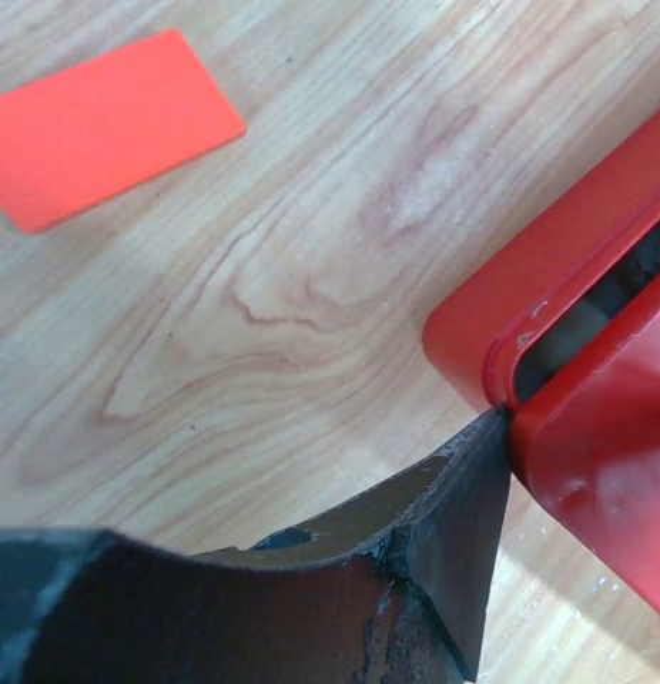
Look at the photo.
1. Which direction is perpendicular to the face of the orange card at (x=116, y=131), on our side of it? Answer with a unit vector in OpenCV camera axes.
x=0.14, y=0.19, z=-0.97
